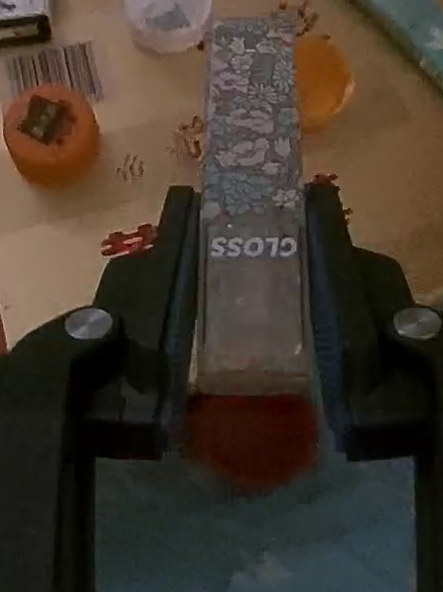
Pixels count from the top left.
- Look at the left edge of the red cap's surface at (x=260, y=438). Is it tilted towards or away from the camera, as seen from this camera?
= Towards the camera.
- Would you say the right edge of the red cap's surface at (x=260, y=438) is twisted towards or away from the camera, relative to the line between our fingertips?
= Away from the camera.
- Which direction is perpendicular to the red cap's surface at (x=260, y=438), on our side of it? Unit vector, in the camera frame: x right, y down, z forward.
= x=0.14, y=-0.03, z=-0.99
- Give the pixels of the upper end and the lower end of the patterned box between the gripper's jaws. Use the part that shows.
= (x=253, y=11) and (x=249, y=404)
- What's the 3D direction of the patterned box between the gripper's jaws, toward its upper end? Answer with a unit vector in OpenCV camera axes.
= x=0.03, y=-0.97, z=0.26
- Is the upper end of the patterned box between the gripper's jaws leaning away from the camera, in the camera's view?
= Yes.
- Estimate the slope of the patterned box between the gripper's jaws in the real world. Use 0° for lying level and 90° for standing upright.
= 3°.
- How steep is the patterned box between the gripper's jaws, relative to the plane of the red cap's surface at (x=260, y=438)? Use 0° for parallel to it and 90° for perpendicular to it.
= 13°.
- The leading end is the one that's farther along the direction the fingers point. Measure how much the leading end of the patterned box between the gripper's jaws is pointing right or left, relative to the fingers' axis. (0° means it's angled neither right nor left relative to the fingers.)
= Right by 1°.
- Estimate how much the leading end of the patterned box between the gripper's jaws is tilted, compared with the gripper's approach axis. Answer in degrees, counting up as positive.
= 36
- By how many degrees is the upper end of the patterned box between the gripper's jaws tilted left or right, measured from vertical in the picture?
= Right by 1°.
